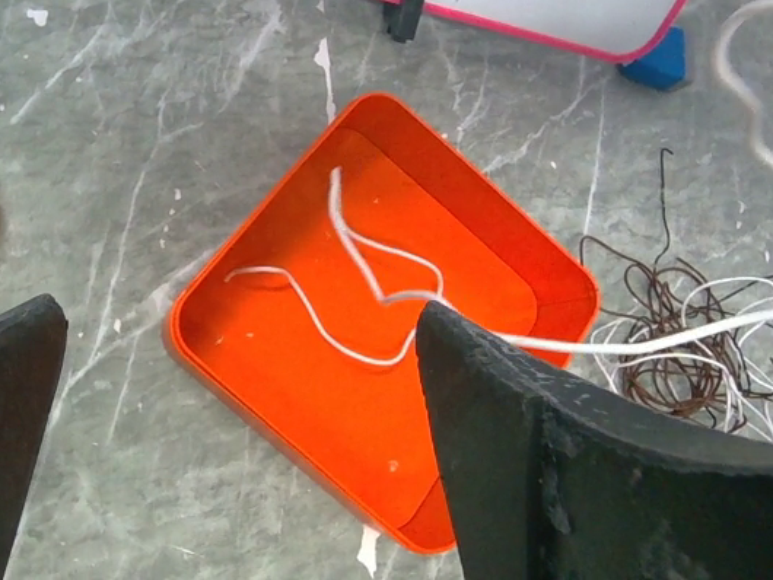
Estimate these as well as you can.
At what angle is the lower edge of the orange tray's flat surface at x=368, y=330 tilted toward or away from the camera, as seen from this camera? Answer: 4° toward
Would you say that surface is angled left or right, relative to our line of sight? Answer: right
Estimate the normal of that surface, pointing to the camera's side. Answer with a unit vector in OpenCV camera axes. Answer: x=0.41, y=-0.13, z=-0.90
